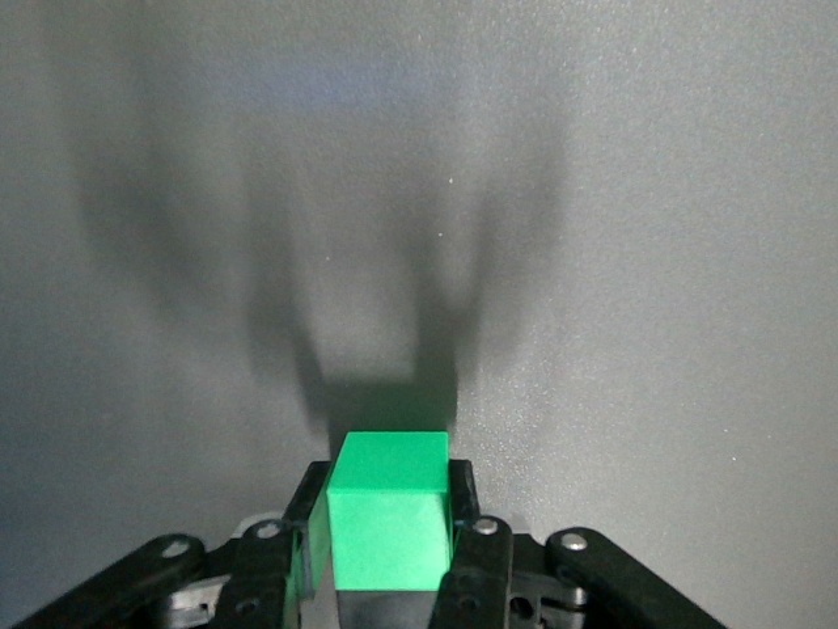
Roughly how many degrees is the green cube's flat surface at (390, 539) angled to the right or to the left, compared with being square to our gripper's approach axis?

left by 3°

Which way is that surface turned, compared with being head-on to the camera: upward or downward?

down

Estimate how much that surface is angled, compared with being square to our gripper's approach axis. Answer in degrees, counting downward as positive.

8

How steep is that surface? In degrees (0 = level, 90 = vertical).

7°

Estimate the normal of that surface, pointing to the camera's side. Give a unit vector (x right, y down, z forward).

(-0.06, 0.21, -0.98)

